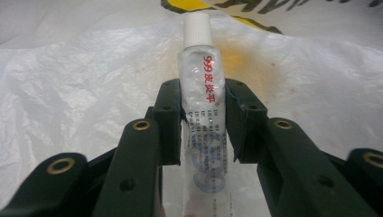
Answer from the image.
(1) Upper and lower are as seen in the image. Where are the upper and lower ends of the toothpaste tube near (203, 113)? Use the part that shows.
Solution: (199, 12) and (208, 216)
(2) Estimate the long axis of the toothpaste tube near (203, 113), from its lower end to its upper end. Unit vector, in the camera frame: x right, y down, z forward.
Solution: x=-0.05, y=-1.00, z=-0.03
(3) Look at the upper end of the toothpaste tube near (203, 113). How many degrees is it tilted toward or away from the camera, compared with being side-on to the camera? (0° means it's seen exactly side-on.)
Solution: 4° toward
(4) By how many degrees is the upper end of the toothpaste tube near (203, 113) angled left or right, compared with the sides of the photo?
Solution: 3° left
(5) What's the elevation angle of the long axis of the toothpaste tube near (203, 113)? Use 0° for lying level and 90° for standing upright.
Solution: 38°
